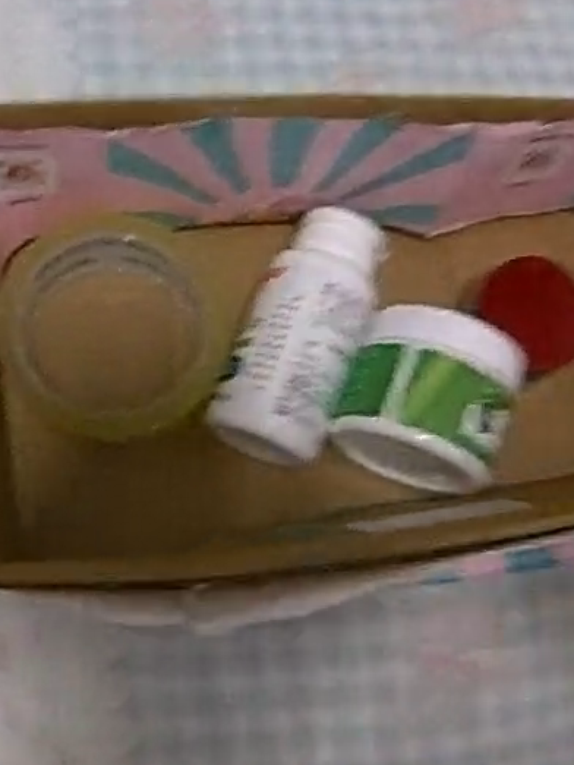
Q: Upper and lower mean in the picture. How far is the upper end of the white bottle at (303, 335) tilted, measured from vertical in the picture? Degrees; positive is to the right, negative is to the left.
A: 20
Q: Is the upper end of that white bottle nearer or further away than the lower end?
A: Further away
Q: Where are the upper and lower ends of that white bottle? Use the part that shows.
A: (348, 210) and (257, 459)
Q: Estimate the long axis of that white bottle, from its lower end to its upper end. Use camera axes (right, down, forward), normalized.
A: (0.33, -0.90, 0.27)
